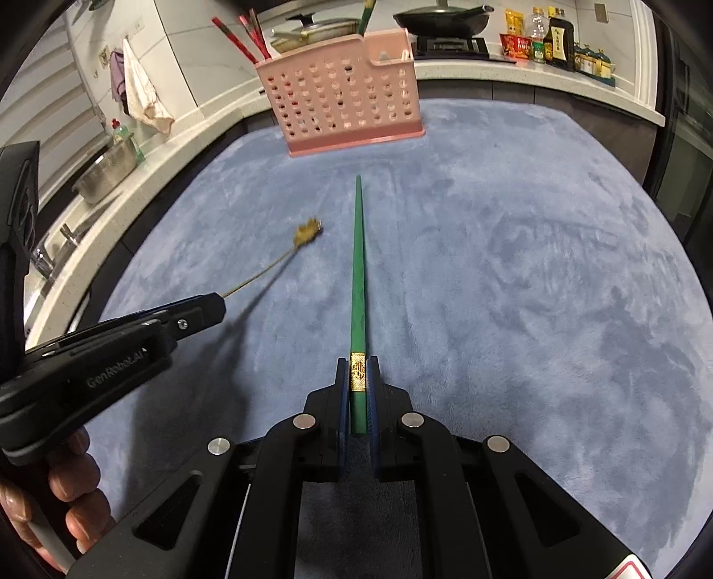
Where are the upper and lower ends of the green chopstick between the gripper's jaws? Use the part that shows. (358, 175) and (358, 434)
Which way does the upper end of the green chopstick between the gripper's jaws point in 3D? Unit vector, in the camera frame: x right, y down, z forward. (0.01, -0.73, 0.68)
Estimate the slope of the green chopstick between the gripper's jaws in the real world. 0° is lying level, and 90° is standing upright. 5°.
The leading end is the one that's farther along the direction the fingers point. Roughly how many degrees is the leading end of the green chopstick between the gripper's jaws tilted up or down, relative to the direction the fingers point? 34° up.
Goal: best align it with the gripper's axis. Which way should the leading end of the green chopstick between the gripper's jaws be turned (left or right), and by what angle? 0°.
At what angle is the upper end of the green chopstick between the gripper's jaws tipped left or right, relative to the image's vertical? 0°.
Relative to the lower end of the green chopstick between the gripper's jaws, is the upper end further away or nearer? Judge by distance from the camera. Further away.
